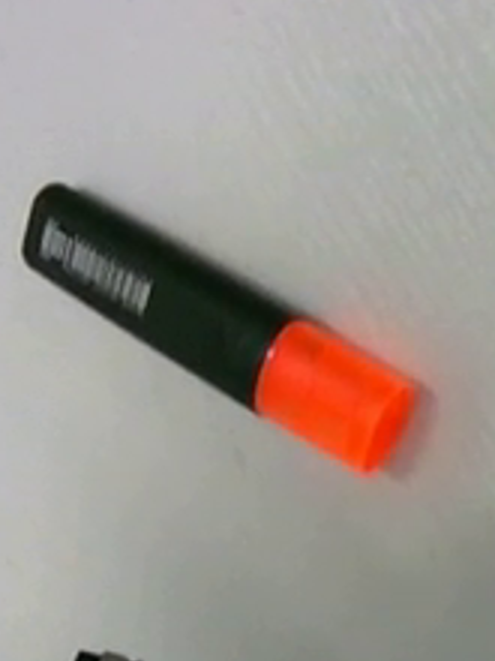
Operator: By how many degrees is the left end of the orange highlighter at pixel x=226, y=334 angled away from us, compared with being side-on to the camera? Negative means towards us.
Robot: 31
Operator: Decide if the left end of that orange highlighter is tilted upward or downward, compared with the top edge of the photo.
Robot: Upward
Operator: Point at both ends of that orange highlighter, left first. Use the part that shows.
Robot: x=25, y=213 and x=398, y=439
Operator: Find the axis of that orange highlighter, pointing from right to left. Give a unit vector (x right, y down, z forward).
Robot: x=-0.74, y=-0.45, z=0.50
